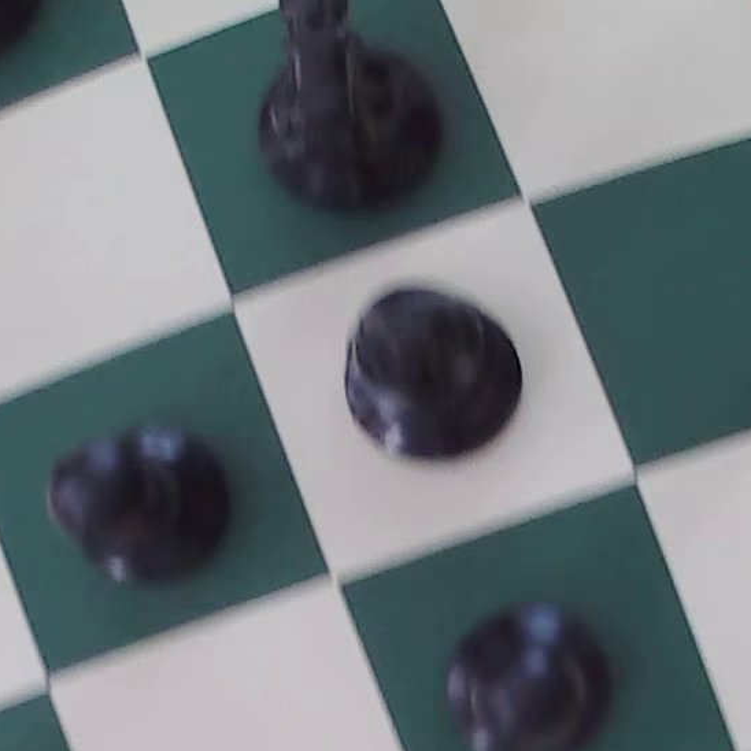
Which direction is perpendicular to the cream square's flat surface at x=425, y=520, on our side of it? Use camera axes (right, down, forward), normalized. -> (-0.09, -0.13, -0.99)
